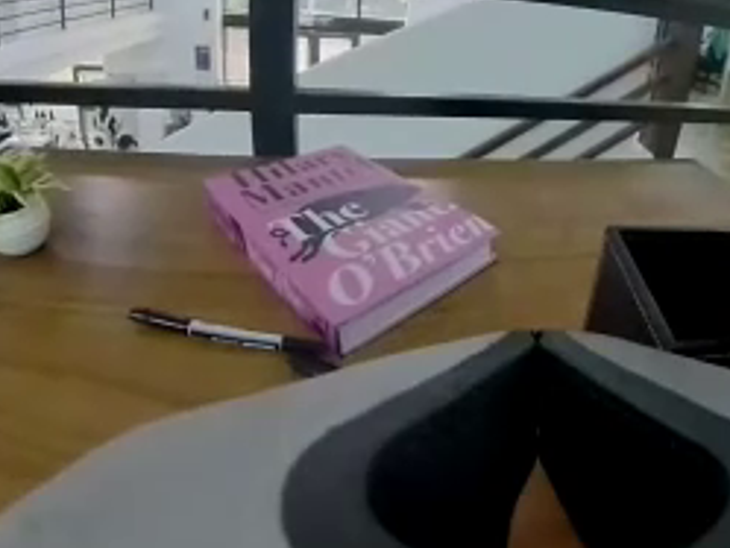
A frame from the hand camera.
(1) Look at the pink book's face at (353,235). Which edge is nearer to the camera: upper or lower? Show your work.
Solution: Normal (right, down, forward): [-0.05, -0.78, -0.63]
Result: the lower edge
